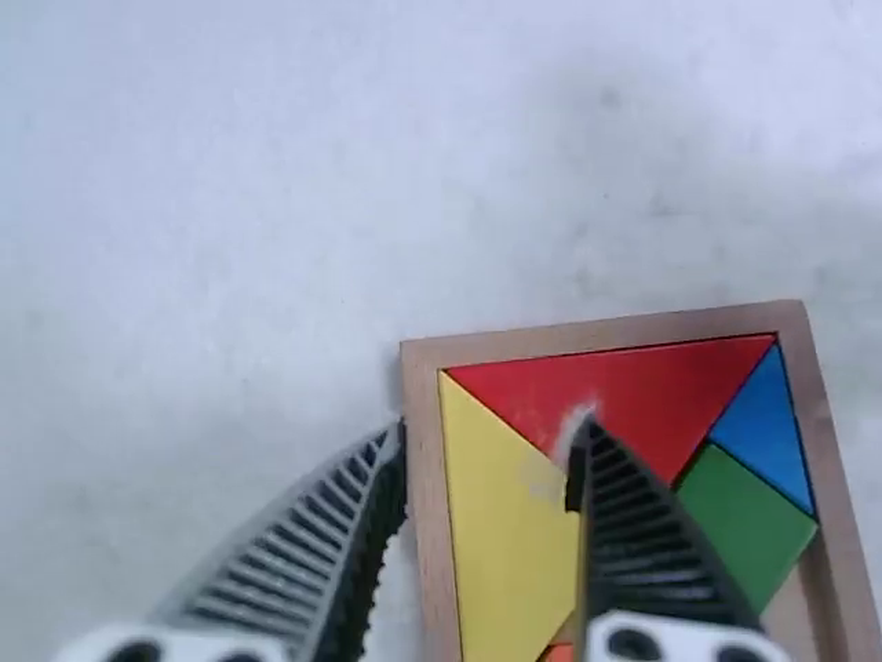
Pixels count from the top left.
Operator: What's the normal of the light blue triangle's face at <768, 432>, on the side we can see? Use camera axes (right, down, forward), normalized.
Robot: [-0.01, -0.22, -0.98]
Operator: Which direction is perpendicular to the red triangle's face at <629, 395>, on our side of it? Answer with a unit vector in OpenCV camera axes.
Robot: [-0.03, -0.23, -0.97]
